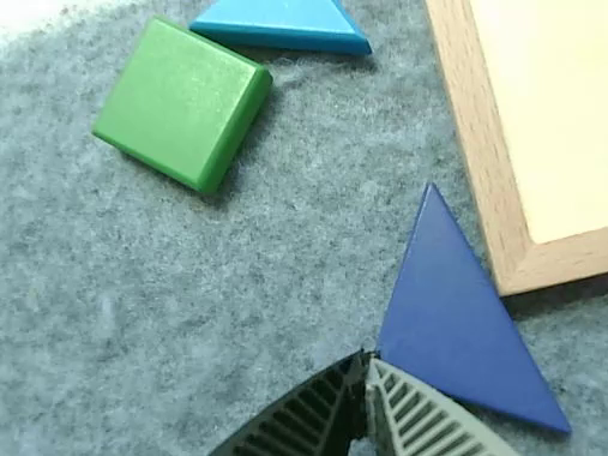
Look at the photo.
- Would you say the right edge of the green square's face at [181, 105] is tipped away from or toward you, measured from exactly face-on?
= toward
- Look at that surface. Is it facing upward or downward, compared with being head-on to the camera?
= up
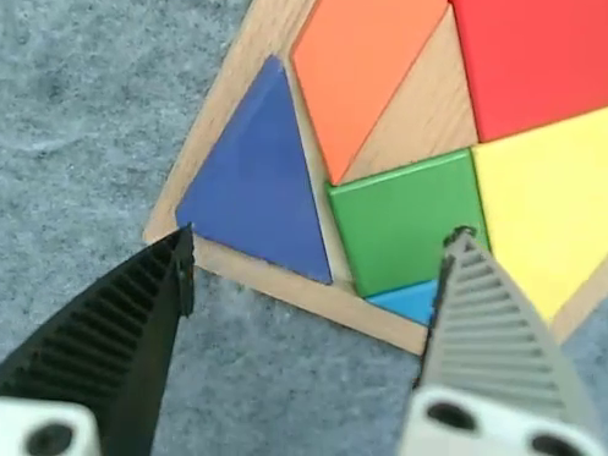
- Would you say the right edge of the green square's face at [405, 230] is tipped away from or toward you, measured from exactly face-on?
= away
